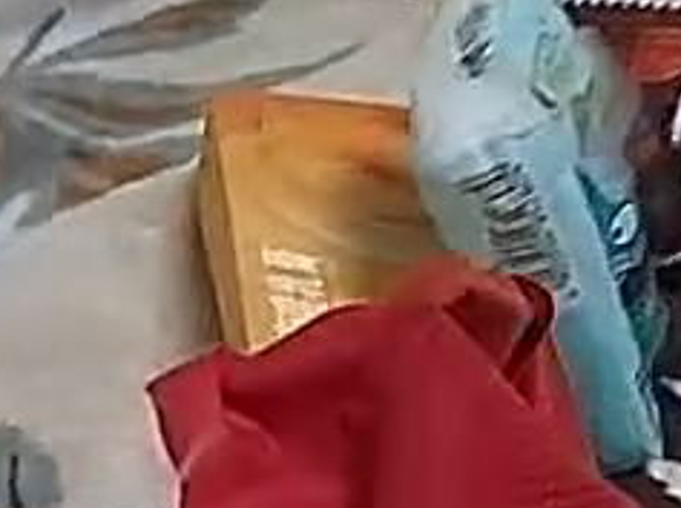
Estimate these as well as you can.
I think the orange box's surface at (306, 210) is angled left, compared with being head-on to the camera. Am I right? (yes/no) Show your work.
Normal (right, down, forward): x=0.17, y=-0.85, z=-0.49
Result: No.
